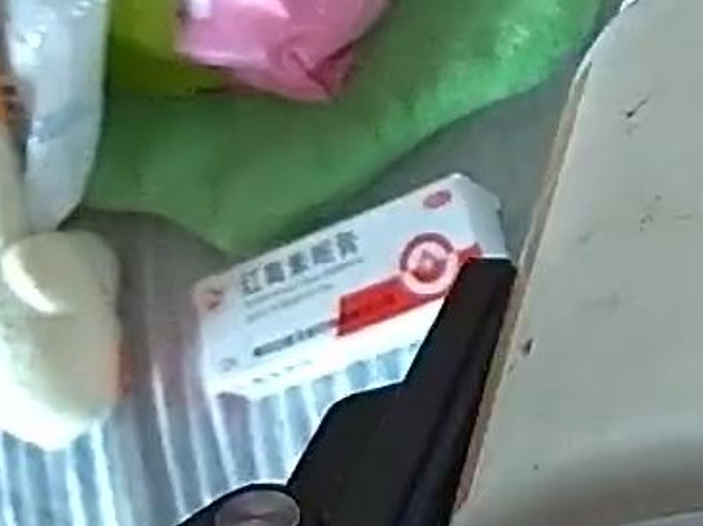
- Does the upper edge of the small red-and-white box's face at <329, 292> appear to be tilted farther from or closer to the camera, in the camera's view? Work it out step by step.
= Normal (right, down, forward): x=-0.47, y=-0.21, z=-0.86
Result: Farther.
